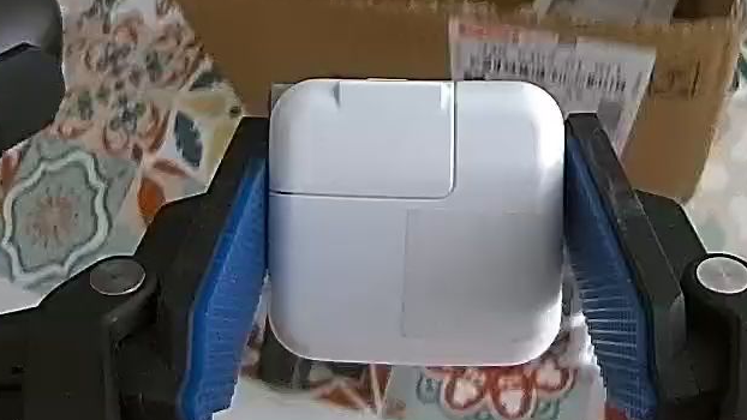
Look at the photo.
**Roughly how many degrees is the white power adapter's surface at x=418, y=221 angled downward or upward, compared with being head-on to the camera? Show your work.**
Normal (right, down, forward): (-0.08, 0.08, -0.99)
Result: downward by 5°

